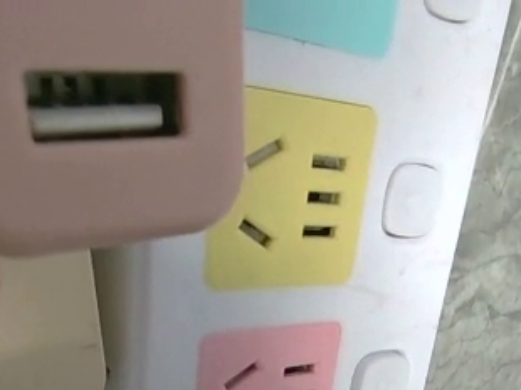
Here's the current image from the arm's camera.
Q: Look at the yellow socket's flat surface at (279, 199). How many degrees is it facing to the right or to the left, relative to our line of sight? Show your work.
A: Normal (right, down, forward): x=0.55, y=0.18, z=-0.81
Result: right by 36°
